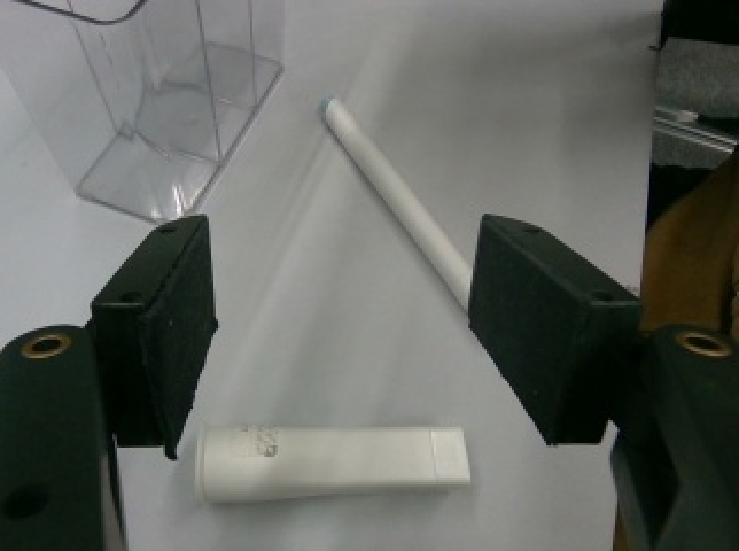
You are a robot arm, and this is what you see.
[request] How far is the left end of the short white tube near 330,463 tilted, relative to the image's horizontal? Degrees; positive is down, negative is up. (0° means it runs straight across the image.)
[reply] 2
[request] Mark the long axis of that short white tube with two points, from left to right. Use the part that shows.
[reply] 196,467 and 466,458
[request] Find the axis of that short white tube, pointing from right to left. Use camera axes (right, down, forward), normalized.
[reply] [-0.98, 0.00, -0.20]
